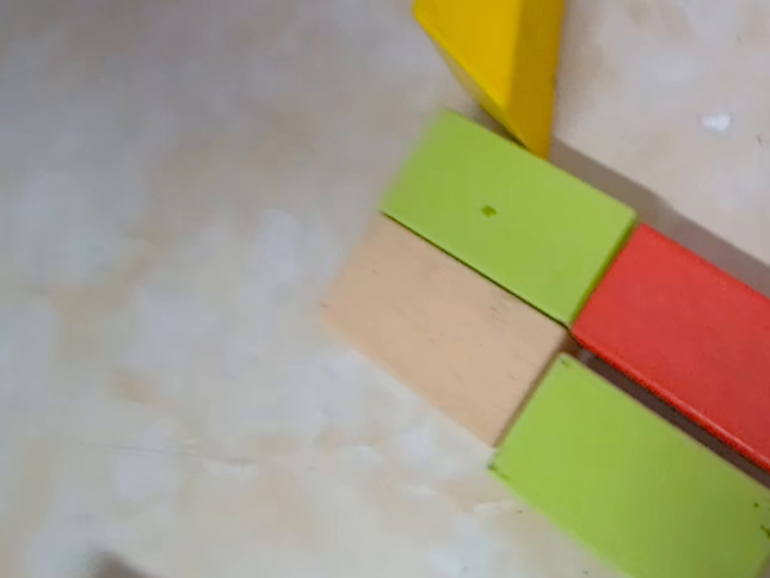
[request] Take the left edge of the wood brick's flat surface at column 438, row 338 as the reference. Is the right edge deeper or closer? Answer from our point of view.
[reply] closer
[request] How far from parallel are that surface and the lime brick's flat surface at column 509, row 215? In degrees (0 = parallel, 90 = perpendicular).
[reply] 1 degree
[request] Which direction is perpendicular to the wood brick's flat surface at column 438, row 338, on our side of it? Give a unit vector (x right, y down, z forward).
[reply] x=-0.46, y=-0.36, z=-0.81
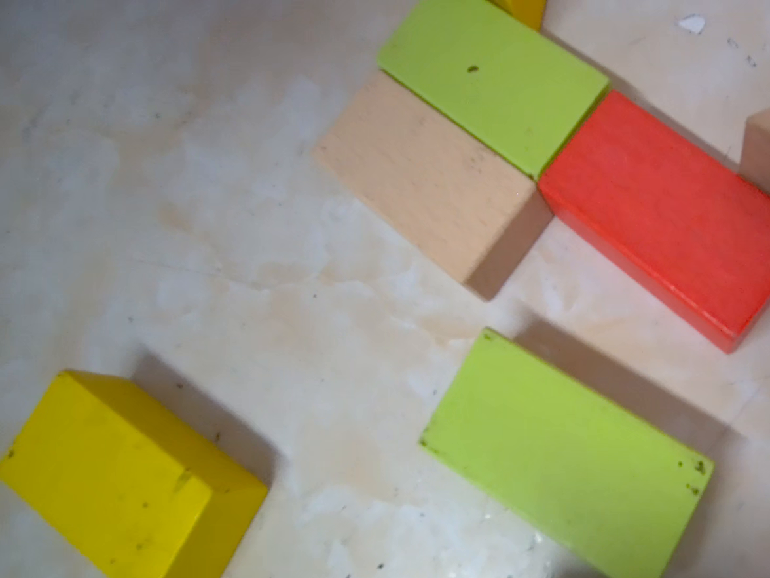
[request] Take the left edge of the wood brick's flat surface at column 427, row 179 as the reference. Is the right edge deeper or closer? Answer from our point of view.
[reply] closer
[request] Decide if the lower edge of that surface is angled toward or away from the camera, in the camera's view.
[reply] toward
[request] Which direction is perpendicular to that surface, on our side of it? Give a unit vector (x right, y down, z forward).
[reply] x=-0.58, y=-0.34, z=-0.74
